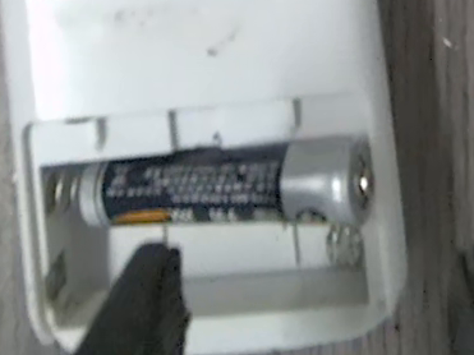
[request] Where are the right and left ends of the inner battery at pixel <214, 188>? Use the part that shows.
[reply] <372, 178> and <47, 198>
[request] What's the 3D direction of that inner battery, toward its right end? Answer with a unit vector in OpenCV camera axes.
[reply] x=0.93, y=-0.03, z=-0.36
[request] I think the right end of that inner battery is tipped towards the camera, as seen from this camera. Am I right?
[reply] Yes
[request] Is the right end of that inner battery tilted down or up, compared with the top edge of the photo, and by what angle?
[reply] 4° up
